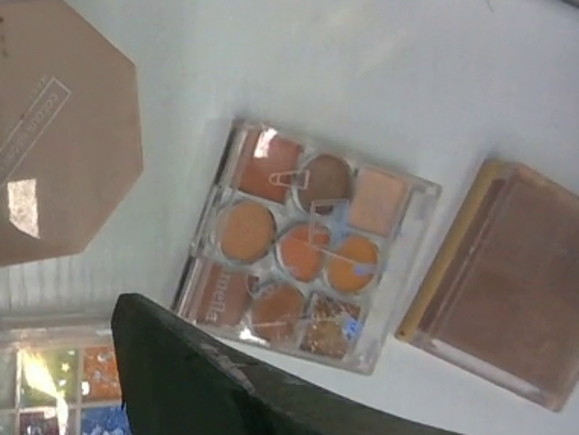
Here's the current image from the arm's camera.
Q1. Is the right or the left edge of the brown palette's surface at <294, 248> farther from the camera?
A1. the right edge

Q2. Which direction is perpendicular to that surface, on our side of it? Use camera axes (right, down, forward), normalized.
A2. [0.62, 0.12, -0.78]

